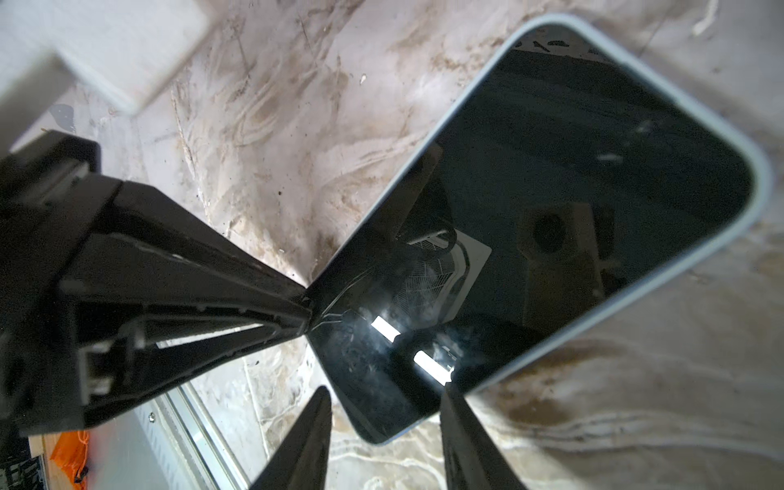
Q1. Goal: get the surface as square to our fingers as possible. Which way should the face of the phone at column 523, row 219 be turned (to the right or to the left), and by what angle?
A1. turn it 35 deg right

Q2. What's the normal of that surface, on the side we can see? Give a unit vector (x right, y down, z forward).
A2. x=-0.51, y=0.06, z=-0.86

